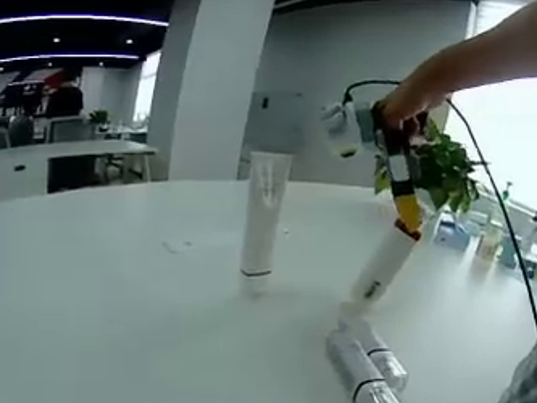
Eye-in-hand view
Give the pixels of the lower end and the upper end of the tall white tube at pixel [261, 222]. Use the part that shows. [252, 292] and [272, 153]
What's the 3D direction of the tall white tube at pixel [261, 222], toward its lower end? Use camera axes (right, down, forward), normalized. [-0.14, 0.98, 0.16]
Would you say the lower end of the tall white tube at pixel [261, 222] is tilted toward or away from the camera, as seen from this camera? away
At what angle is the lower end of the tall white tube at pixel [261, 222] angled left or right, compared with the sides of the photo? 8 degrees left
